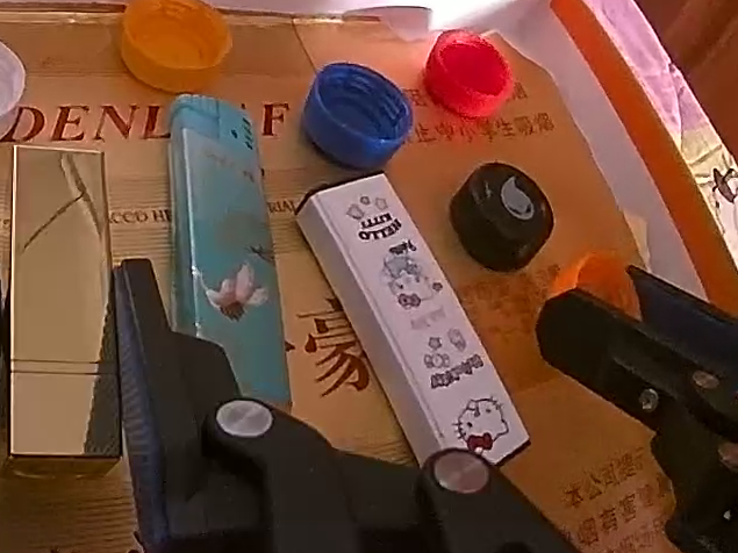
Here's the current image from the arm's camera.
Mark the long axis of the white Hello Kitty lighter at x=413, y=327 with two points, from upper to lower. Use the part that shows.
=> x=329, y=183 and x=489, y=473
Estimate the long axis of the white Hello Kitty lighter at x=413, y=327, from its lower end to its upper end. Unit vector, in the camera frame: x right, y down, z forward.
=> [-0.50, -0.84, 0.20]
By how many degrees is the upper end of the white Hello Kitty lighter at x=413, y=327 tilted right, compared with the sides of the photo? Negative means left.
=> -29
